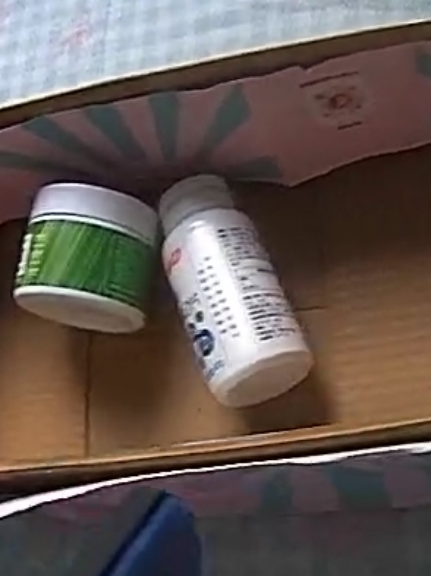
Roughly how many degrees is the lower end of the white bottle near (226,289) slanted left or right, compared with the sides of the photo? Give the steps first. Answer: Ends: lower (272,397); upper (184,179)
Result: Right by 22 deg
